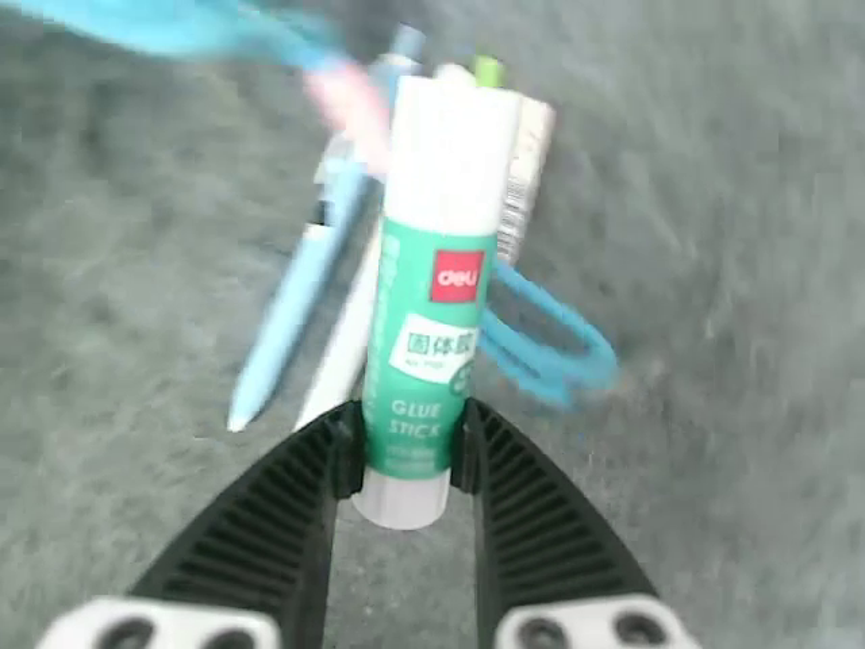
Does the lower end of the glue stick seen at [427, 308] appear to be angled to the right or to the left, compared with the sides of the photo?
Left.
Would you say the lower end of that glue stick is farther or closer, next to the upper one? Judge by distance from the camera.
Farther.
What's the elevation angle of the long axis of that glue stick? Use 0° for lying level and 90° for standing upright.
16°.
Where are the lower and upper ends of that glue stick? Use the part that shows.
[388, 528] and [466, 84]
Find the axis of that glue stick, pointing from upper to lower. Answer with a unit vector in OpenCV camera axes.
(-0.17, 0.93, 0.32)
